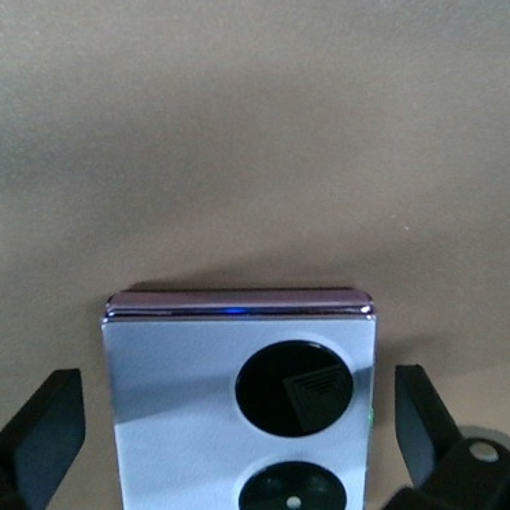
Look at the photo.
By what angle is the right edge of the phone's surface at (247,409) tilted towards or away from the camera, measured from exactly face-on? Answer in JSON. {"direction": "towards", "degrees": 2}
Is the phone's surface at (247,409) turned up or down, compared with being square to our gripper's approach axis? down
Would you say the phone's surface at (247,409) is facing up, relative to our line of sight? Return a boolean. false
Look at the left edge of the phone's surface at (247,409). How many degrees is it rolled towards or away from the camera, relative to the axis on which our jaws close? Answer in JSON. {"direction": "none", "degrees": 0}
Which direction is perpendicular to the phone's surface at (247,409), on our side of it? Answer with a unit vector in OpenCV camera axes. x=-0.02, y=0.39, z=-0.92
